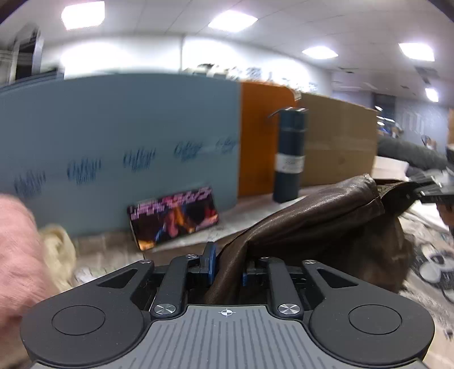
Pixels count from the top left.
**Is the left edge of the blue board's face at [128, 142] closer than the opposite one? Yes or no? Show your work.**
Normal (right, down, forward): [0.65, 0.22, -0.72]
Result: Yes.

